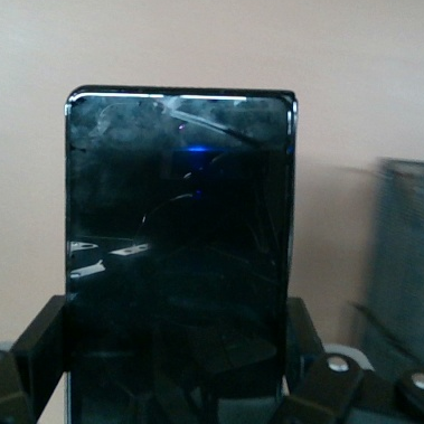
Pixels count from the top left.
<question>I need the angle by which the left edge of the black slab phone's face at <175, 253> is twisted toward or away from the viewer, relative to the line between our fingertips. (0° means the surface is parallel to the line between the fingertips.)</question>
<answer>2° away.</answer>
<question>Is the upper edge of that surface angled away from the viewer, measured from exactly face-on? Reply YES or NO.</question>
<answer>NO</answer>
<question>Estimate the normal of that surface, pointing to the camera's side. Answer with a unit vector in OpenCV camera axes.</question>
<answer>[-0.01, 0.19, -0.98]</answer>
